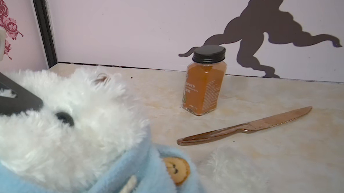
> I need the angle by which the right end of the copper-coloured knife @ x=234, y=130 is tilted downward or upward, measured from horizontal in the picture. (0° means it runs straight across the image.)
14 degrees up
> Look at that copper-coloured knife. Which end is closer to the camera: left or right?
Left
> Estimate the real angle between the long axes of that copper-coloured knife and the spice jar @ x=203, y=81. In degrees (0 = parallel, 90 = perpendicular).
88 degrees
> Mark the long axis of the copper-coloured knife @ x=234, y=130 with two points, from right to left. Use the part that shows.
x=314, y=111 and x=177, y=144
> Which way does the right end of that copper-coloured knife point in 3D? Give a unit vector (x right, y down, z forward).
[0.86, -0.20, 0.48]
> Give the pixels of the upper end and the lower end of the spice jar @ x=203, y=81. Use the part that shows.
x=212, y=45 and x=196, y=115
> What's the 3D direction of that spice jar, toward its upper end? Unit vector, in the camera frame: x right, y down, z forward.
[0.09, -0.88, -0.46]
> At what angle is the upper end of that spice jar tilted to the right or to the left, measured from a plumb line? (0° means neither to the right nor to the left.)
1 degree right
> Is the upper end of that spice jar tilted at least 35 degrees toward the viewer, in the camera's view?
No
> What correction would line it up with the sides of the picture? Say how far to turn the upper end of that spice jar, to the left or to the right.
Turn it 13 degrees left
